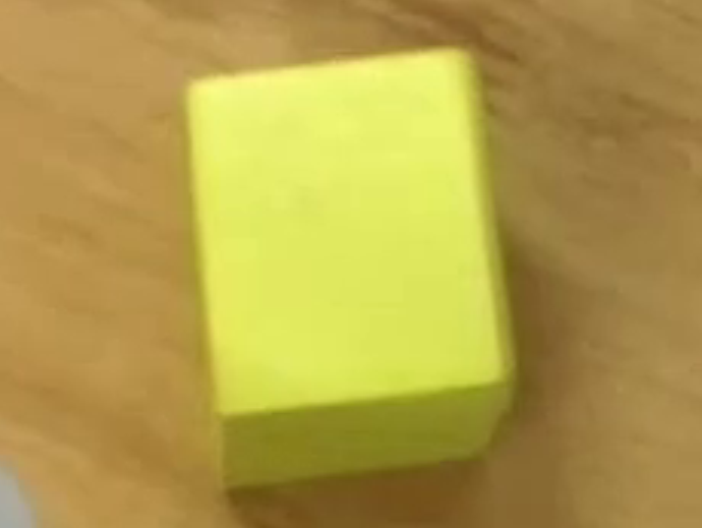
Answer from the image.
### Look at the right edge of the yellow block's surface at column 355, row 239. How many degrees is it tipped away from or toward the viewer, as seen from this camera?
7° toward

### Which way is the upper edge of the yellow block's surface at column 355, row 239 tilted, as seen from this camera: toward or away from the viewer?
away

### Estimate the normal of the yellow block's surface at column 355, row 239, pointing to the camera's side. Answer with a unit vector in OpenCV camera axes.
x=-0.12, y=-0.31, z=-0.94

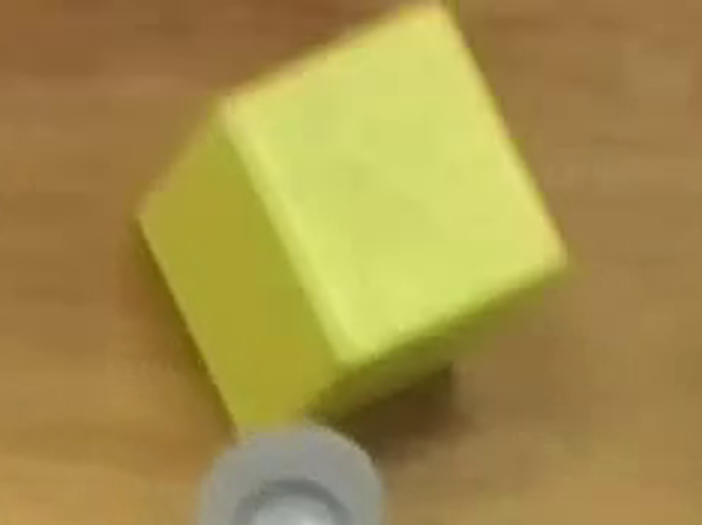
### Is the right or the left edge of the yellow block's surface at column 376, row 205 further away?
right

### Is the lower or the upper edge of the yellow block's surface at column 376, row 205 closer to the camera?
lower

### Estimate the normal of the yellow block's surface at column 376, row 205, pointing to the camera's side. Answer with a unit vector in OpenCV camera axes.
x=0.24, y=-0.32, z=-0.91

